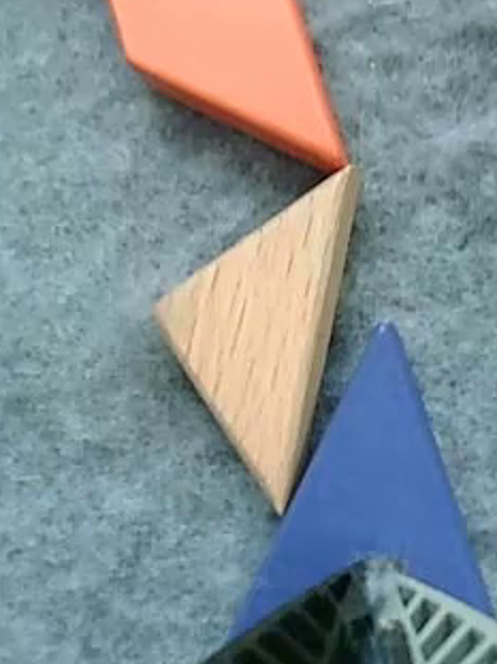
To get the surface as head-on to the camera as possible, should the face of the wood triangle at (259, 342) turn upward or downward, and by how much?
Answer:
turn it down by 10°
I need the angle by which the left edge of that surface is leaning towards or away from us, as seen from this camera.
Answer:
away by 16°
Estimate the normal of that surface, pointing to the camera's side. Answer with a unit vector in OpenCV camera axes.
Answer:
[-0.29, -0.17, -0.94]
